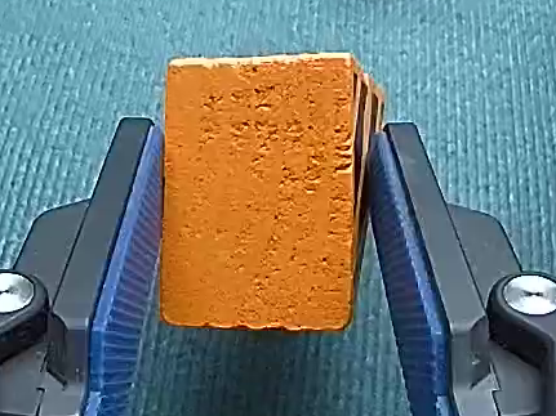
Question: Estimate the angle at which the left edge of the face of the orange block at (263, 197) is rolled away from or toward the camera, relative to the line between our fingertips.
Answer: 12° away from the camera

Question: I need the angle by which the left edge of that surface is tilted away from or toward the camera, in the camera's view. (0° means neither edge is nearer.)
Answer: 11° away from the camera

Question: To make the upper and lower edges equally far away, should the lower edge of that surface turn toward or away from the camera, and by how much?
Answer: turn it 5° toward the camera

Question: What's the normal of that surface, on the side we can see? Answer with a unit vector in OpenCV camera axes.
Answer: (-0.17, 0.10, -0.98)

